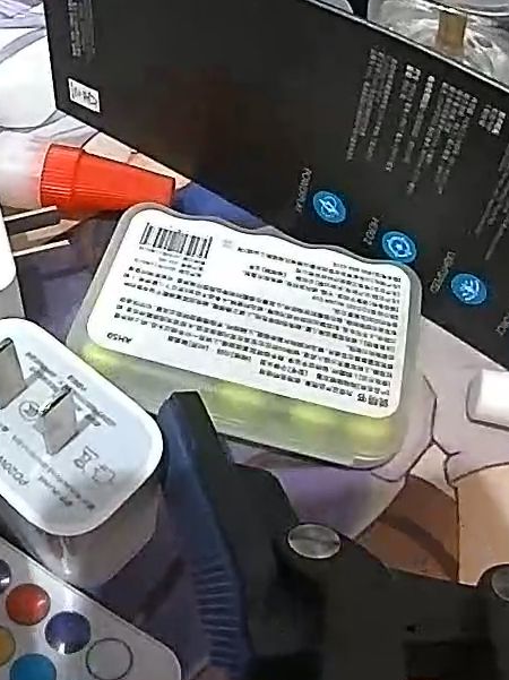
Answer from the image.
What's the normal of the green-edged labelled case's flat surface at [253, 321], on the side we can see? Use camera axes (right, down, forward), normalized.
[0.14, -0.54, -0.83]
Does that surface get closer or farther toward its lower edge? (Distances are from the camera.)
closer
